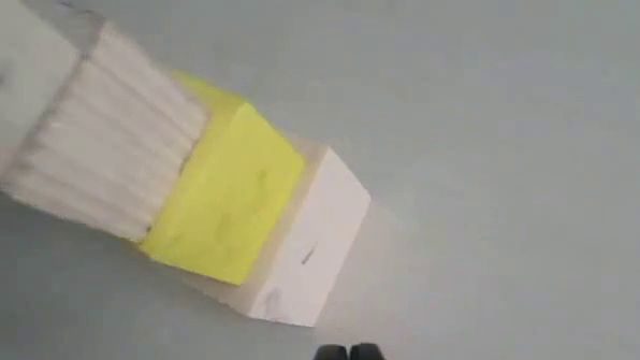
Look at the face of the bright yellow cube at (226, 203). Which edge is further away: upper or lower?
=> Lower.
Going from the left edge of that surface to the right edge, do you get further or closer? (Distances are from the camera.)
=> Further.
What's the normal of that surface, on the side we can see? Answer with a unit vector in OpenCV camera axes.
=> (0.81, 0.35, -0.46)
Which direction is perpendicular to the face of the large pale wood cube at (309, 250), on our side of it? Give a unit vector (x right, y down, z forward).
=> (0.84, 0.31, -0.45)
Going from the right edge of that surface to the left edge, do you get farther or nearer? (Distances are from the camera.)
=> Nearer.
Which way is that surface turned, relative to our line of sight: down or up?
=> Down.
